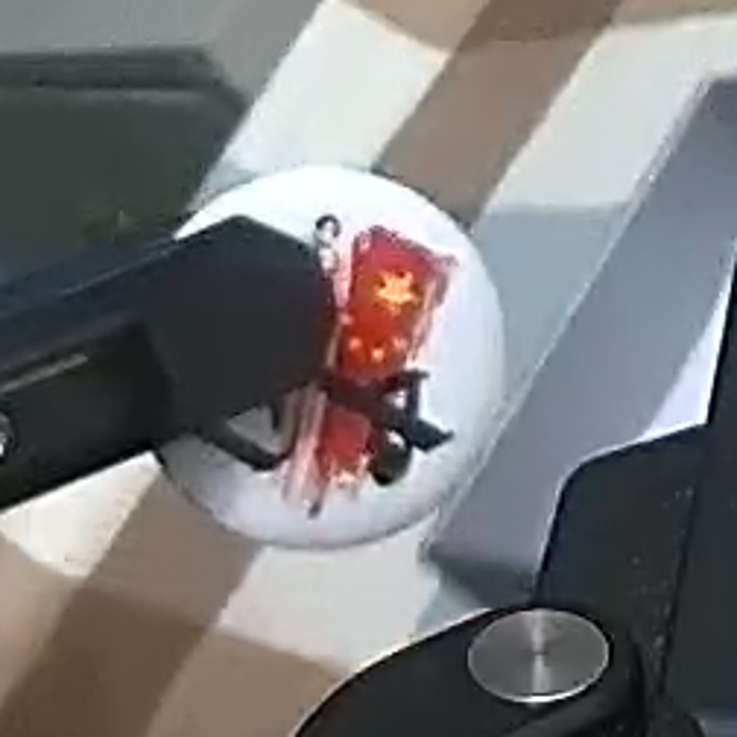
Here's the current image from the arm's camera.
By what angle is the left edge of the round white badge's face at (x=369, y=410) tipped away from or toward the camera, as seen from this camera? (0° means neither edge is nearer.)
6° toward.

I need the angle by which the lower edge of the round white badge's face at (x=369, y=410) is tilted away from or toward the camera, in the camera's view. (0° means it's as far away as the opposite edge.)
13° away.

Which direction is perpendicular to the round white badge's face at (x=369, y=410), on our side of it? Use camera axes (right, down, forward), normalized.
x=0.10, y=0.21, z=-0.97

